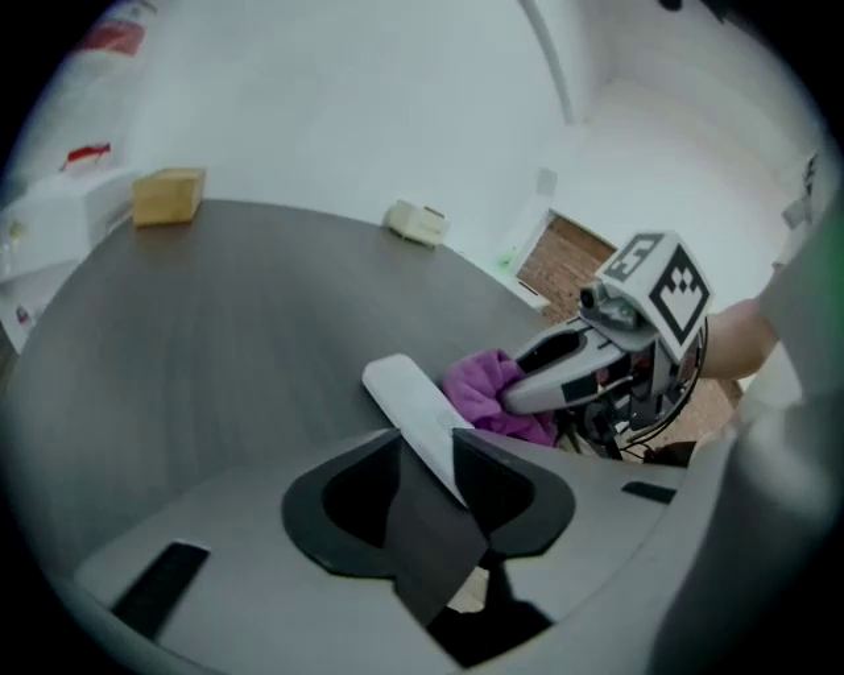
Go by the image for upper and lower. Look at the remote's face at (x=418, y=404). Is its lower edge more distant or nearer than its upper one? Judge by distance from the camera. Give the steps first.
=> Normal (right, down, forward): [0.28, -0.71, -0.65]
Result: nearer
